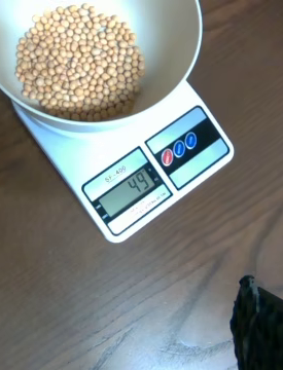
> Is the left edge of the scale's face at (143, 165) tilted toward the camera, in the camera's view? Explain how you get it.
Normal (right, down, forward): x=0.30, y=-0.10, z=-0.95
Result: yes
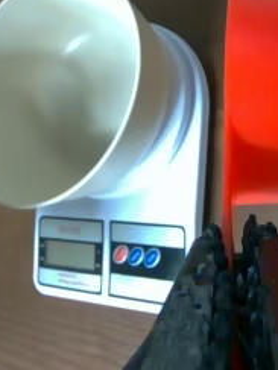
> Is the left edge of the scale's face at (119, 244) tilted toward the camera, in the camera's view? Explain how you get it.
Normal (right, down, forward): x=-0.58, y=0.02, z=-0.81
Result: no
